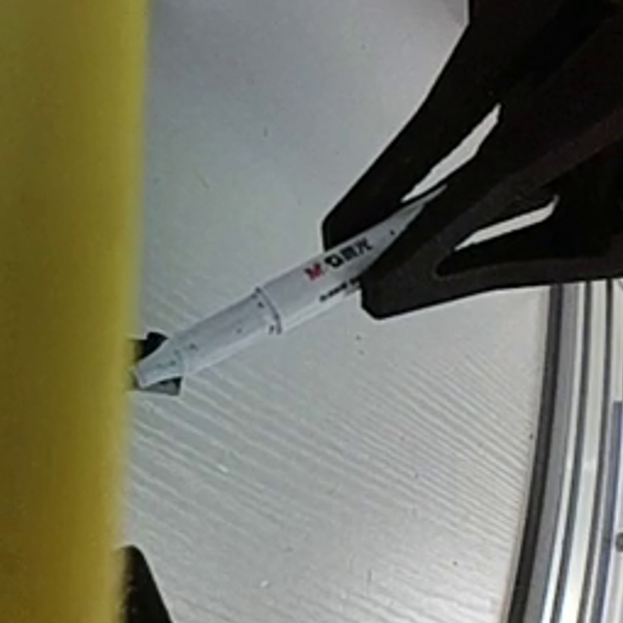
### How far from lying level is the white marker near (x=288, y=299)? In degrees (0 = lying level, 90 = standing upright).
31°

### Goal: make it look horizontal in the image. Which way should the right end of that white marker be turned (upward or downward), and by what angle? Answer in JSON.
{"turn": "down", "degrees": 30}

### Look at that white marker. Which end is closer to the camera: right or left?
left

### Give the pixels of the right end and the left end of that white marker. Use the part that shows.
(x=437, y=207) and (x=135, y=385)

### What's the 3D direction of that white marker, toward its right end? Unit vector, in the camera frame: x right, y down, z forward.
[0.83, -0.49, 0.28]

